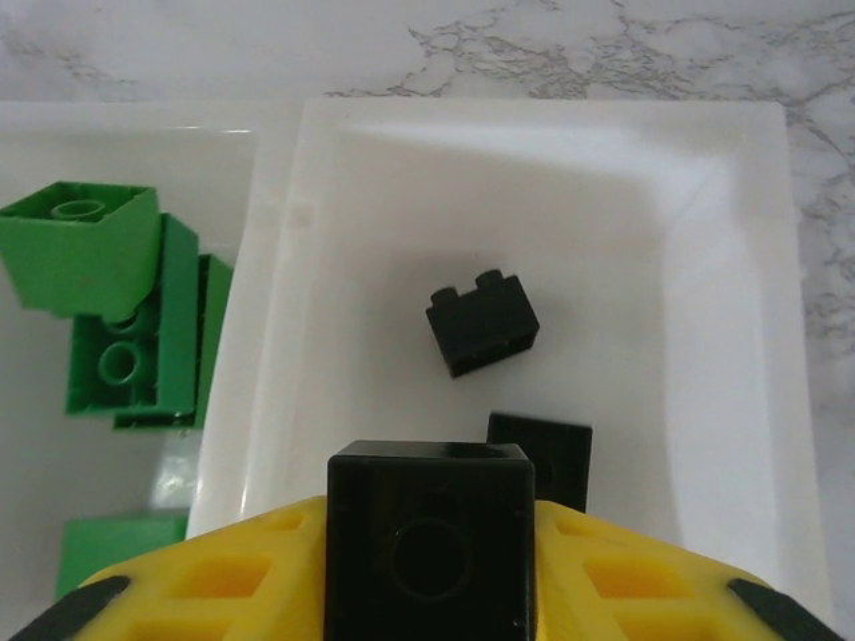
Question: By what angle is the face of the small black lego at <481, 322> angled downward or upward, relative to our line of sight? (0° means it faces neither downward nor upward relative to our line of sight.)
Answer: Upward by 17°

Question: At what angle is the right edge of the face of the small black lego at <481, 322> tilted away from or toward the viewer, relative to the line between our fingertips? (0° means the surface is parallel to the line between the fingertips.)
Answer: Toward the viewer by 6°

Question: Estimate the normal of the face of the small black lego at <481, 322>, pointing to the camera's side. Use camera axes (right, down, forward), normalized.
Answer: x=-0.11, y=-0.30, z=-0.95

